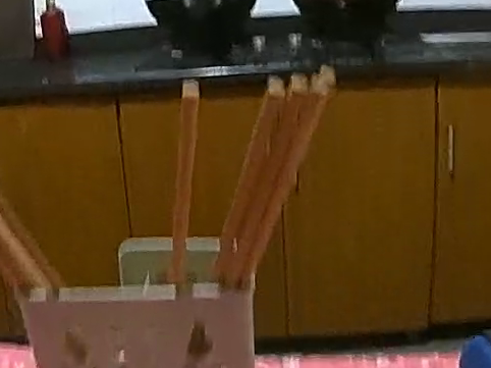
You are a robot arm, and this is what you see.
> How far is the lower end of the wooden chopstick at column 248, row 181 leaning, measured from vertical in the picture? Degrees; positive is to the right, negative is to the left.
-18
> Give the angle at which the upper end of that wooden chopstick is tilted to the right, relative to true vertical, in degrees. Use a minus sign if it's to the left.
17
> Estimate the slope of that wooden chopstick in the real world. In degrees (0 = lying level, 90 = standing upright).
62°.
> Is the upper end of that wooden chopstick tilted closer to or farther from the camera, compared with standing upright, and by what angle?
23° closer to the camera.
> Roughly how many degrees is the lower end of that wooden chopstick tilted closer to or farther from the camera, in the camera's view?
39° farther from the camera.
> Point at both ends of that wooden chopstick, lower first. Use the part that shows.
column 216, row 282 and column 280, row 79
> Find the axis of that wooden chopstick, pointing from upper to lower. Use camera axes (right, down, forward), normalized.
[-0.24, 0.75, 0.62]
